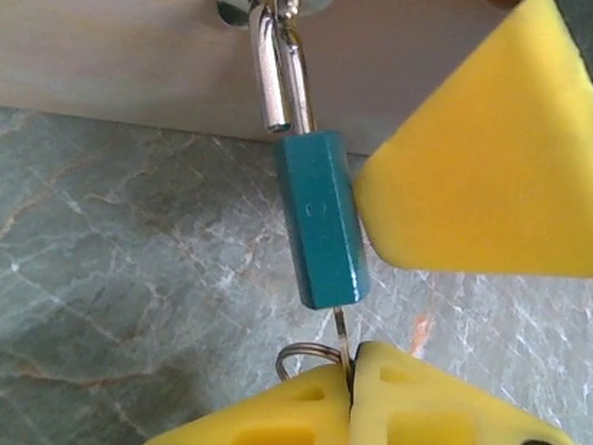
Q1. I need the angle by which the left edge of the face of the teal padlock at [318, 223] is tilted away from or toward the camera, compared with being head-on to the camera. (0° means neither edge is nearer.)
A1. 6° away from the camera

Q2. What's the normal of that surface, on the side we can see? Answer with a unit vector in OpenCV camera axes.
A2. (-0.14, 0.02, -0.99)

